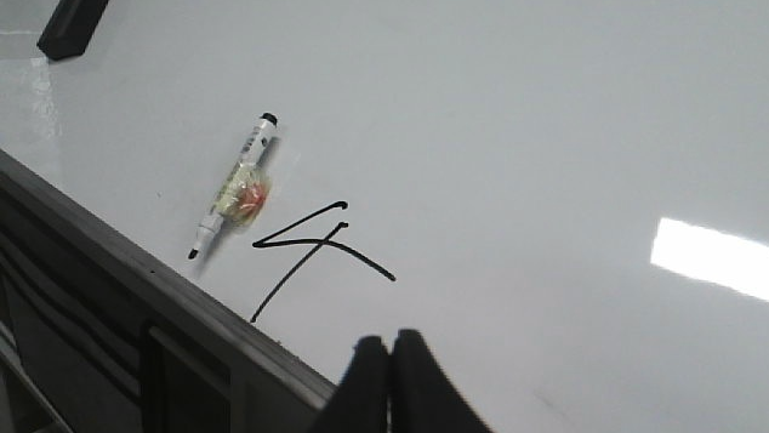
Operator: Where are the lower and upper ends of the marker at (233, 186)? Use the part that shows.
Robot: (191, 259) and (273, 115)
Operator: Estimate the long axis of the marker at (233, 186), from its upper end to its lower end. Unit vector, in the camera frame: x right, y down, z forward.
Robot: (-0.43, 0.88, -0.22)
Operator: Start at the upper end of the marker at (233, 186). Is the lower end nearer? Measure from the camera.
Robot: Yep
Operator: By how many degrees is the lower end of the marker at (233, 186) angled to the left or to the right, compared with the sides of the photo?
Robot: 30° left
